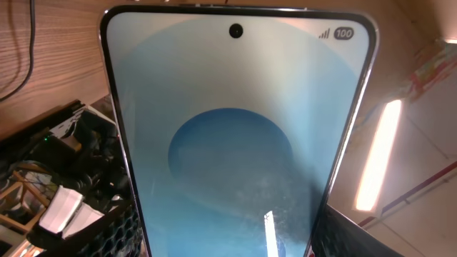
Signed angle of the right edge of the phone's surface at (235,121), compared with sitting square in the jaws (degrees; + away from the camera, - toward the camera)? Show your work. Normal (right, down, forward): (-0.03, 0.44, -0.90)
Line between the fingertips: (1.00, 0.01, 0.00)
Result: -2
